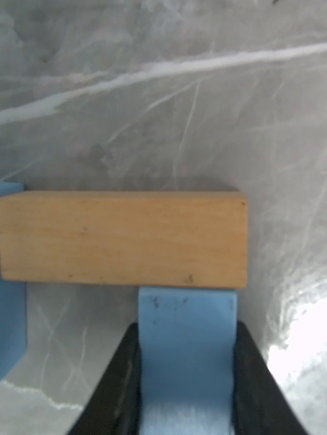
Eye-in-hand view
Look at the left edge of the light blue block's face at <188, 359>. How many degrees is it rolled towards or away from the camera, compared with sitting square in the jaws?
3° away from the camera
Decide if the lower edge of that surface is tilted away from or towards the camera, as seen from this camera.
Away from the camera
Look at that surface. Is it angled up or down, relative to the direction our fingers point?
Up
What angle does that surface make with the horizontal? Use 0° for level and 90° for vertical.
3°
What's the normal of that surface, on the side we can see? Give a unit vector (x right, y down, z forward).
[-0.08, 0.18, -0.98]
